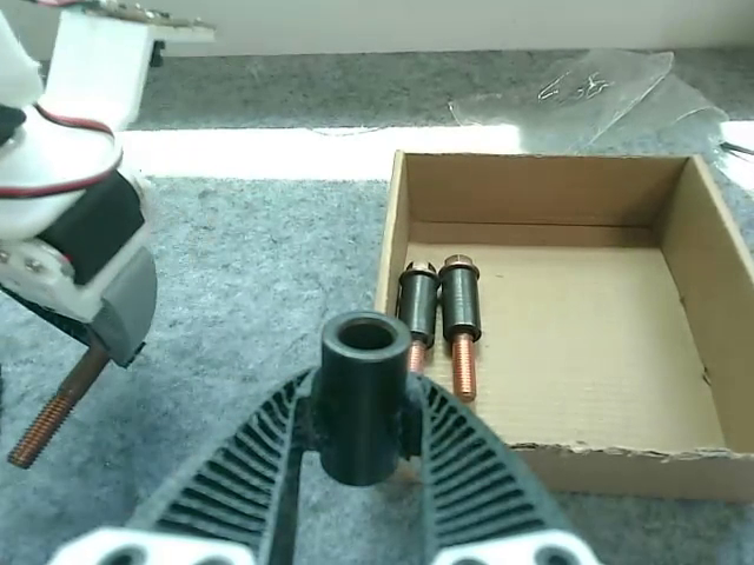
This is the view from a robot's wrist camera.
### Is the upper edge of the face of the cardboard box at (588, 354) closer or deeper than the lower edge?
deeper

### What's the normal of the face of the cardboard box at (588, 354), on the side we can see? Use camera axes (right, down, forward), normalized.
x=-0.06, y=-0.63, z=-0.77

